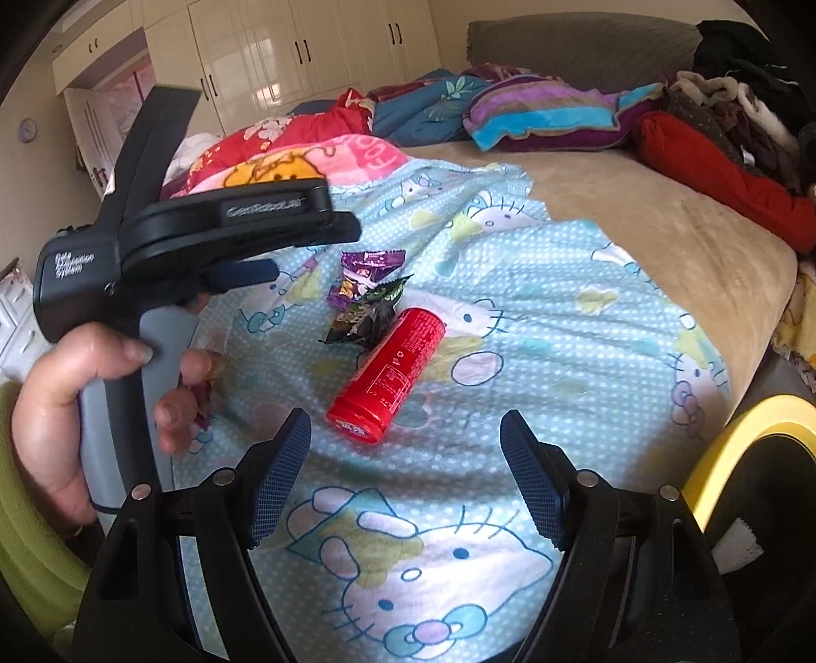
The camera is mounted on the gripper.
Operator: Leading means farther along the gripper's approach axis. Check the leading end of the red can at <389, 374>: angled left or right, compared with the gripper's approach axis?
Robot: Right.
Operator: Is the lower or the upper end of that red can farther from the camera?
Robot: Upper.
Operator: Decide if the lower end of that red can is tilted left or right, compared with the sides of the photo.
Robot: Left.
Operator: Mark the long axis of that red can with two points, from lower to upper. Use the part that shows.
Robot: <349, 437> and <429, 311>
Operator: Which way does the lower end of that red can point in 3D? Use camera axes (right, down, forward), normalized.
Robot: x=-0.45, y=0.69, z=-0.57
